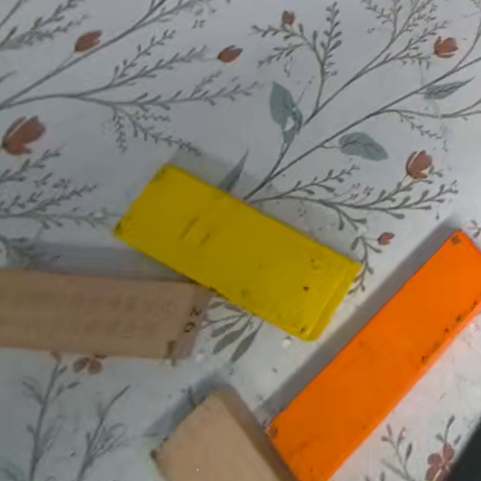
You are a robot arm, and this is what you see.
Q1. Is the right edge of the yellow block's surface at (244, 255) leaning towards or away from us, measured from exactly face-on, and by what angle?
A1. towards us by 23 deg

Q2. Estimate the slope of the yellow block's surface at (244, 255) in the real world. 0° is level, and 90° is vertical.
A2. 1 deg

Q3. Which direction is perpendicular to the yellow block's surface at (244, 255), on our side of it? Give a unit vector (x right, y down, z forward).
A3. (-0.39, -0.15, -0.91)

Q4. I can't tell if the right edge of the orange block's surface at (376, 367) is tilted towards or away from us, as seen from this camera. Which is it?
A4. towards us

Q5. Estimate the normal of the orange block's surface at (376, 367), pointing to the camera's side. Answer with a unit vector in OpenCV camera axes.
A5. (-0.39, -0.14, -0.91)

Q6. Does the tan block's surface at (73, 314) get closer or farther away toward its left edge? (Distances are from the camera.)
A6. farther away

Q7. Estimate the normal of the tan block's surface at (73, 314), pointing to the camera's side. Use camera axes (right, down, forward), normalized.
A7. (-0.41, -0.12, -0.91)

